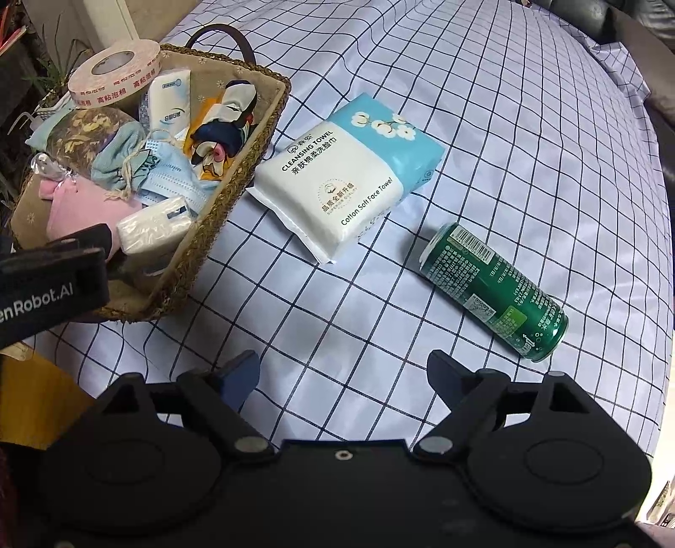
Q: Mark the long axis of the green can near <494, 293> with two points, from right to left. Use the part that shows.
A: <556, 348> and <429, 241>
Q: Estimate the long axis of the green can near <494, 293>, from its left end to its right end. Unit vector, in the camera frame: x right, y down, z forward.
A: [0.73, 0.62, -0.29]
